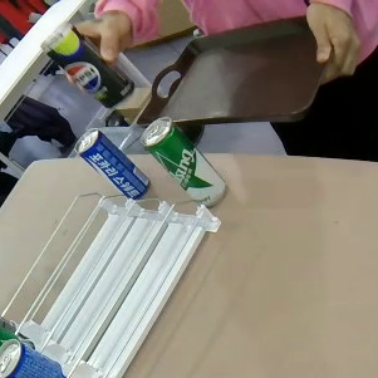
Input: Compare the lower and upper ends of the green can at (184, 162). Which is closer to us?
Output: upper
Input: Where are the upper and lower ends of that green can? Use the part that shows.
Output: (148, 125) and (219, 200)
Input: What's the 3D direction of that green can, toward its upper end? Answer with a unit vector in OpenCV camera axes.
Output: [-0.60, -0.63, -0.50]
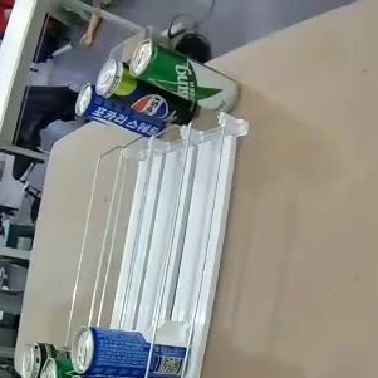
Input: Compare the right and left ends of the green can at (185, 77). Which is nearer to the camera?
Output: left
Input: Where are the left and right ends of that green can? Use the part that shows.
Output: (132, 56) and (236, 101)
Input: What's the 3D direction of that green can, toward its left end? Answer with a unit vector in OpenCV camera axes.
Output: [-0.83, -0.29, -0.49]
